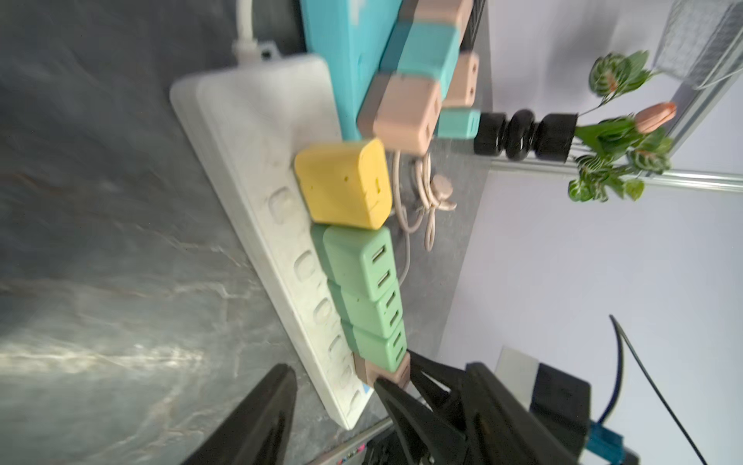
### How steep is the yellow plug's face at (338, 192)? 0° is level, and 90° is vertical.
83°

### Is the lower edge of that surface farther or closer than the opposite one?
farther

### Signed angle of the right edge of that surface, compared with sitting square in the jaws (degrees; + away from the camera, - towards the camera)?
-25

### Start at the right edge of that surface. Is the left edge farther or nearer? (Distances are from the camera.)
farther

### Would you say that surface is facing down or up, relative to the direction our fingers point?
down

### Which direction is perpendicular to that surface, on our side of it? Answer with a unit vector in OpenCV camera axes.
x=-0.43, y=0.61, z=-0.67

